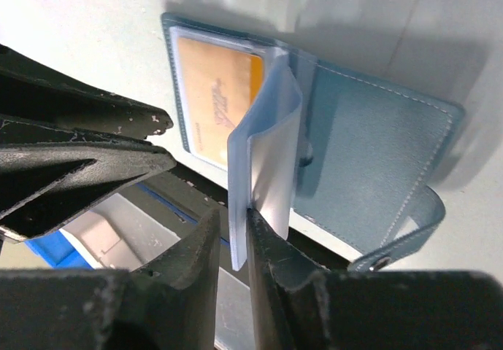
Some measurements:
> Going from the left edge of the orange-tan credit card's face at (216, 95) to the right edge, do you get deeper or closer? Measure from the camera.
closer
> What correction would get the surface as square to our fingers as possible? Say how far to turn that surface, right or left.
turn it right by 40 deg
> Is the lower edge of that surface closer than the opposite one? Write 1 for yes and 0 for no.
0
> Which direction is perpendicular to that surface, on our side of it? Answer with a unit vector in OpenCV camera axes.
(-0.62, 0.56, -0.55)
